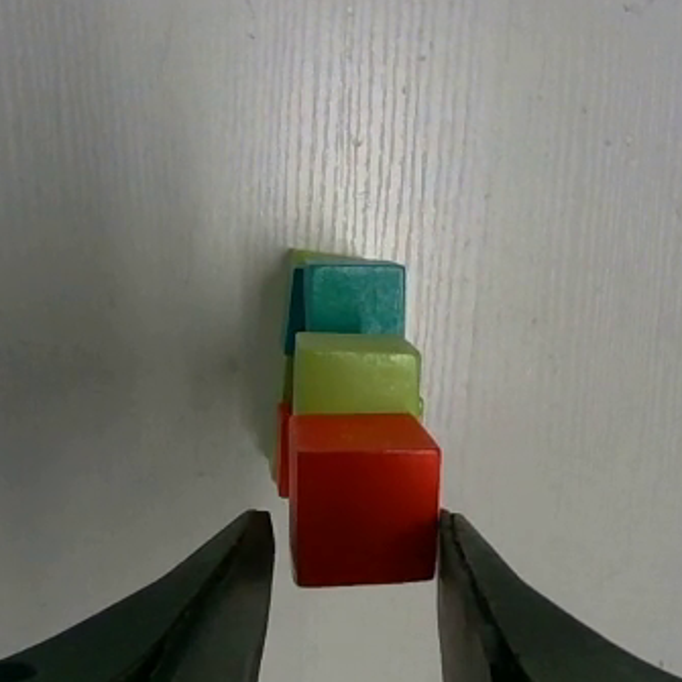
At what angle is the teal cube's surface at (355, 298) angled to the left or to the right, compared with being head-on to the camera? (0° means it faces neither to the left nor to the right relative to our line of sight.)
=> 9° right
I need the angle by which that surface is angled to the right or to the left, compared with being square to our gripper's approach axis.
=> 15° right
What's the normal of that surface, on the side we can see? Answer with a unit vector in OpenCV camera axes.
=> [0.14, 0.04, -0.99]
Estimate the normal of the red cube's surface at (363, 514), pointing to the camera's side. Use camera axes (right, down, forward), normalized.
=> [0.15, 0.10, -0.98]
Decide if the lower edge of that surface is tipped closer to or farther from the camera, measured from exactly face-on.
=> farther
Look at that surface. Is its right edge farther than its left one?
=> yep
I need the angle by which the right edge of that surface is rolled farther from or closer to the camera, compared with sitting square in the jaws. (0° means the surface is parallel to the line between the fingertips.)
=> 12° farther
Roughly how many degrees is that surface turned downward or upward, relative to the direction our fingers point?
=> 38° up
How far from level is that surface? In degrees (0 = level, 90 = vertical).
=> 3°
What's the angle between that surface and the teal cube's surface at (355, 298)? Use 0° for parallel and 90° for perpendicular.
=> 3°
